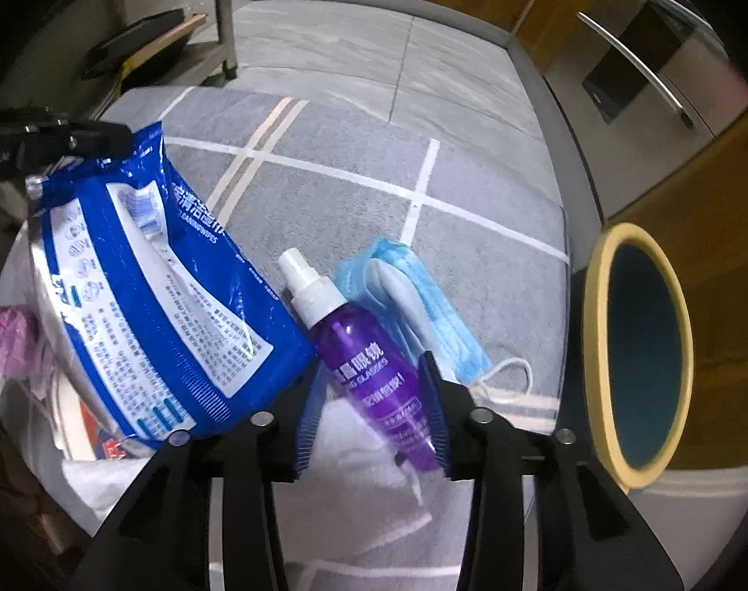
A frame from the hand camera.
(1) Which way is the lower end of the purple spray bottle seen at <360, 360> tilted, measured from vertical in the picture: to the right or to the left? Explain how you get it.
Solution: Ends: lower <439, 466>; upper <287, 250>
Result: Right.
